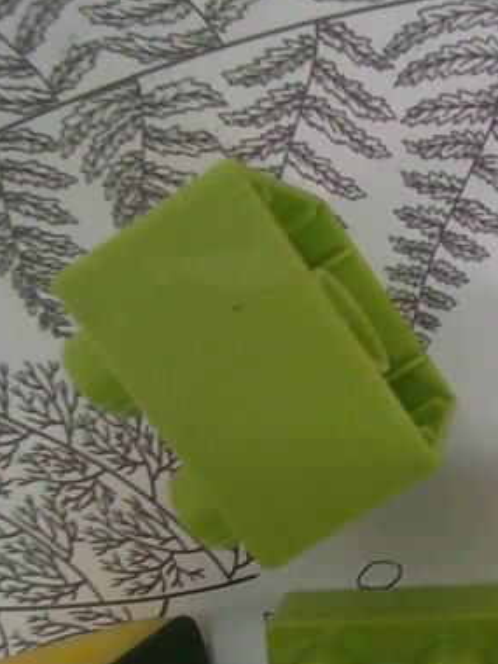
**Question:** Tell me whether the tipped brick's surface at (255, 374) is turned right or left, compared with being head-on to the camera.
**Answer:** left

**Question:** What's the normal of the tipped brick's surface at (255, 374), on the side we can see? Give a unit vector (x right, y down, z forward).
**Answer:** (-0.33, 0.08, -0.94)

